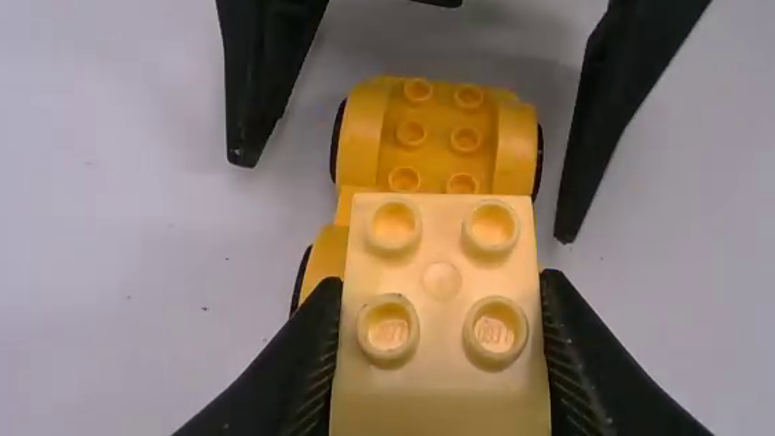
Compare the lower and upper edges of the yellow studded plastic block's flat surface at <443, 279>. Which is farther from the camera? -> Upper
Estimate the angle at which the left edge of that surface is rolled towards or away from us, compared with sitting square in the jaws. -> 3 degrees towards
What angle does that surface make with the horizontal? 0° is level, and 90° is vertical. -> 3 degrees
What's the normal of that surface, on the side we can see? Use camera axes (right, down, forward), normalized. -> (-0.04, -0.39, -0.92)
